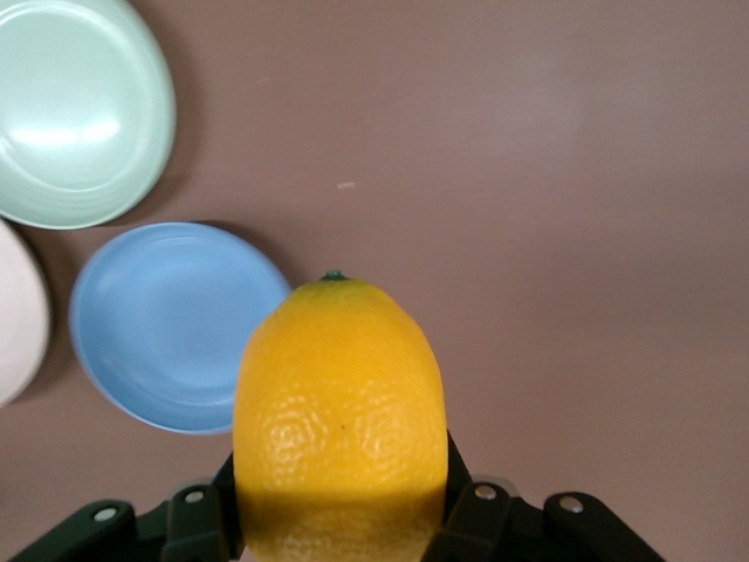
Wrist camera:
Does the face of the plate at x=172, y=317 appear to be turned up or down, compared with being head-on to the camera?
down

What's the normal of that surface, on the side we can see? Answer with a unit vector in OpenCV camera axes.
(0.00, 0.28, -0.96)

